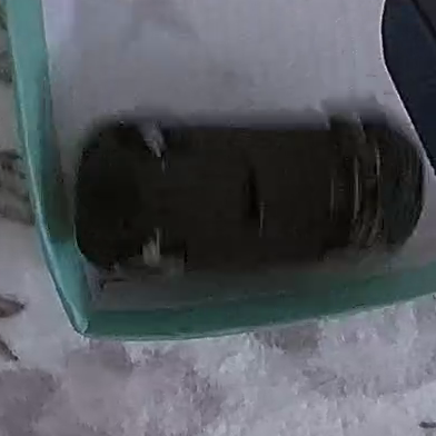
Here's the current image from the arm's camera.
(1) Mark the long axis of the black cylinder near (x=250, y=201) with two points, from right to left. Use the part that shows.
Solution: (x=425, y=171) and (x=73, y=215)
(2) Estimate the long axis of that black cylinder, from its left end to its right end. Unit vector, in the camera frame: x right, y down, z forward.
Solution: (0.99, -0.11, 0.11)
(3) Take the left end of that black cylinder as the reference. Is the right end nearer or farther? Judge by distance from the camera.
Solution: Farther
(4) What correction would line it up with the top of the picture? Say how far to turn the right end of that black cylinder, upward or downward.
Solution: Turn it down by 7 degrees
